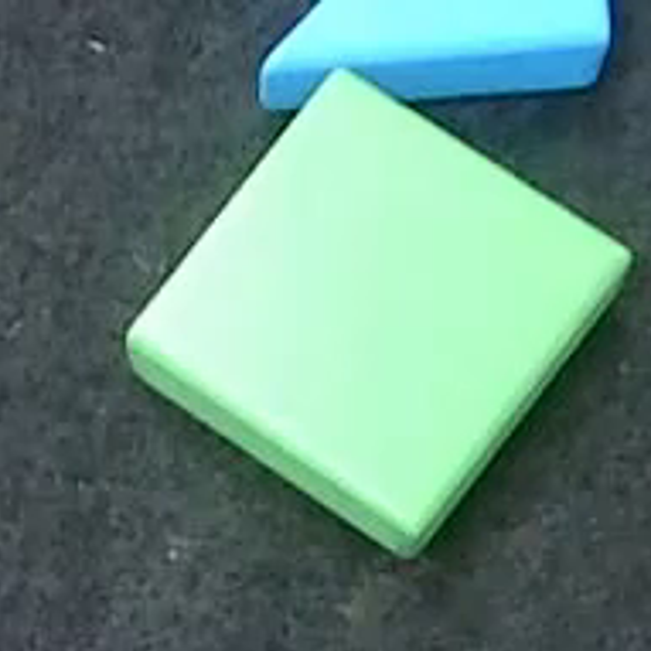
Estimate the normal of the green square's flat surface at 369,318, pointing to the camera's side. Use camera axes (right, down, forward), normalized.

(0.02, -0.42, -0.91)

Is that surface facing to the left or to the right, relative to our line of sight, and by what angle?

3° to the right

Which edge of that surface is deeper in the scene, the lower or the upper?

the upper edge

